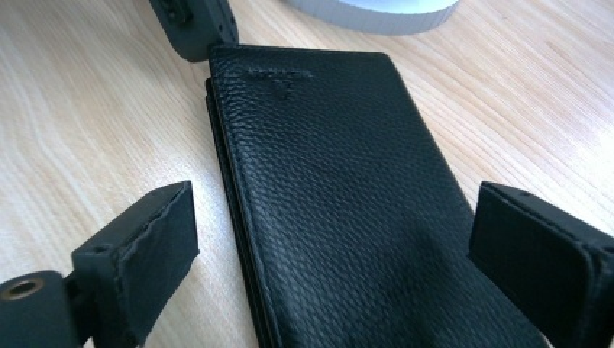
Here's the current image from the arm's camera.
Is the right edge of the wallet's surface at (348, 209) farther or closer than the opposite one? Farther.
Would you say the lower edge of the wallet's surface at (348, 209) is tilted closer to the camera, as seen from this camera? Yes.
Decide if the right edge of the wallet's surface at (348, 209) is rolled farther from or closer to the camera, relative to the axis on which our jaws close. Farther.
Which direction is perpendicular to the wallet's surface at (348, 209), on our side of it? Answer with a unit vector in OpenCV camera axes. [0.25, -0.46, -0.85]
